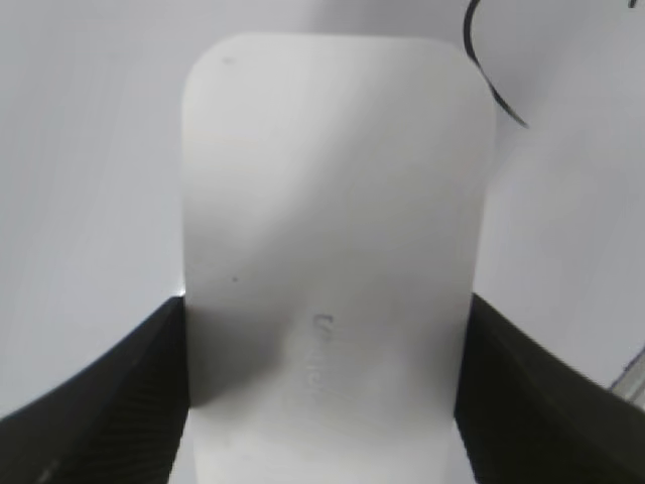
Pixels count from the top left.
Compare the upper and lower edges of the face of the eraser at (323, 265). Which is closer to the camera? Upper
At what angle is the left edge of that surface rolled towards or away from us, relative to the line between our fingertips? 5° away
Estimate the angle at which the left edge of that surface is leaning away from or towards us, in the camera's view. 4° away
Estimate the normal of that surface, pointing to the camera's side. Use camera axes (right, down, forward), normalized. x=-0.06, y=0.26, z=-0.96
